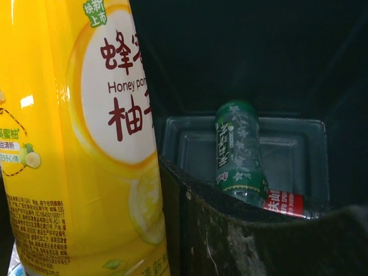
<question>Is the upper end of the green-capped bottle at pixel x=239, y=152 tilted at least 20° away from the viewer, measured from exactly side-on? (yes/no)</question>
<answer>Yes.</answer>
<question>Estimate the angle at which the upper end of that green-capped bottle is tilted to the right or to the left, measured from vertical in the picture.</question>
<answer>6° left.</answer>
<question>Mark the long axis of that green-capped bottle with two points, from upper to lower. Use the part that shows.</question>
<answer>x=233, y=100 and x=245, y=206</answer>
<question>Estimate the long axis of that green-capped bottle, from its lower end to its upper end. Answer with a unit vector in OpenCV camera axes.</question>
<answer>x=0.05, y=-0.74, z=0.67</answer>
